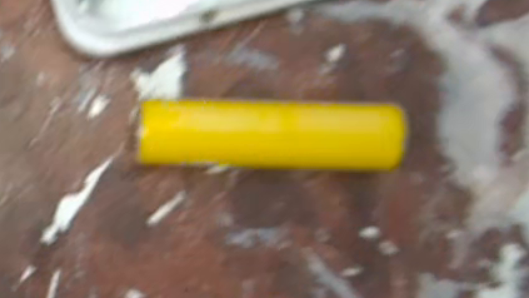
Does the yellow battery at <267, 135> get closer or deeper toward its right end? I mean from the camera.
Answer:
Deeper
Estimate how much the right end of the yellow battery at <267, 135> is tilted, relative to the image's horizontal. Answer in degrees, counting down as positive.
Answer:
2
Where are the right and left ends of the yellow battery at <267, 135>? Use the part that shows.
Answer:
<406, 139> and <140, 131>
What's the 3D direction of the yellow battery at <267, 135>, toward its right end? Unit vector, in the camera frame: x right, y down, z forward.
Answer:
[0.96, 0.04, 0.29]
